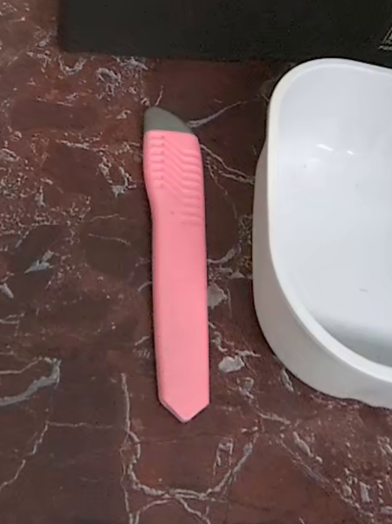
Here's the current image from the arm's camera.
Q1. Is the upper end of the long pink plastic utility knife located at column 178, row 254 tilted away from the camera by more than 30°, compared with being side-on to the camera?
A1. No

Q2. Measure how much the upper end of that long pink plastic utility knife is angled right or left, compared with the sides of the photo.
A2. Left by 3°

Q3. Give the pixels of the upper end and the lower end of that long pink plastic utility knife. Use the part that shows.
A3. column 170, row 107 and column 186, row 421

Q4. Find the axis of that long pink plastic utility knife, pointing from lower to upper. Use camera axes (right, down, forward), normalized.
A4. x=-0.05, y=-0.94, z=0.35

